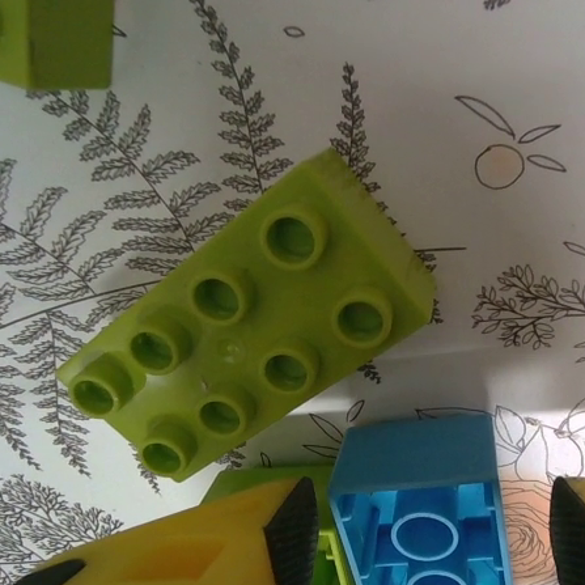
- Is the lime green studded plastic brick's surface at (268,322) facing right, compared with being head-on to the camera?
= nope
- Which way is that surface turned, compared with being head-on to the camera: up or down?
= down
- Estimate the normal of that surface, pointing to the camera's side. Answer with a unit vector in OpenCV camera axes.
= [-0.30, 0.37, -0.88]
